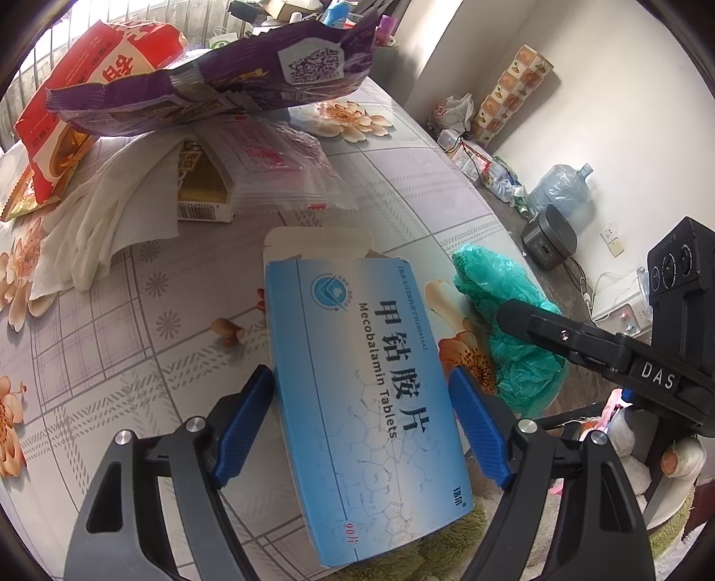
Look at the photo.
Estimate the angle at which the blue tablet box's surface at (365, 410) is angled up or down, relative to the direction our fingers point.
up by 42°

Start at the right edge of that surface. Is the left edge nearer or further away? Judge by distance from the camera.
nearer

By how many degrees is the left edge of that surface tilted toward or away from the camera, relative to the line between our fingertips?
toward by 14°

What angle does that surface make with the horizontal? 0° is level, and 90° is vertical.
3°

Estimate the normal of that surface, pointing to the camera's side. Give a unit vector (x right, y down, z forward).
[0.25, -0.48, -0.84]

